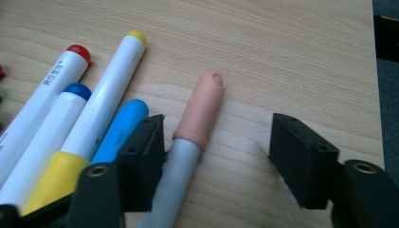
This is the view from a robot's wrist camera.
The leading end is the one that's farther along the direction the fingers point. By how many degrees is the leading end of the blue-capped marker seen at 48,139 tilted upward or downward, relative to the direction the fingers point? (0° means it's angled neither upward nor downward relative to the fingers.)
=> Up by 42°
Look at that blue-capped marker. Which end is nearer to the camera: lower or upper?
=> Lower
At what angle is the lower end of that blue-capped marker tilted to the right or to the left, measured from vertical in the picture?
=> Left by 30°
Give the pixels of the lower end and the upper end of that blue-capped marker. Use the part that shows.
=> 6,209 and 80,83
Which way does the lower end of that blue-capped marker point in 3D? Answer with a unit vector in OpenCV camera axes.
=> [-0.17, 0.86, -0.49]
